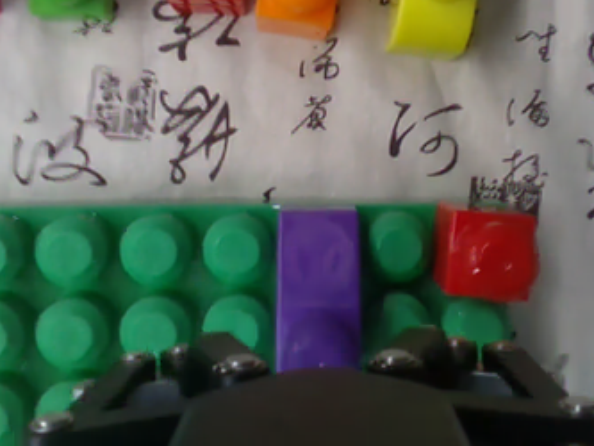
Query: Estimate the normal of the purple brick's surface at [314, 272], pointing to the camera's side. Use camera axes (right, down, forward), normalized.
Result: [-0.02, -0.25, -0.97]
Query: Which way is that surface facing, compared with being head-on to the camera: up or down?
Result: Up.
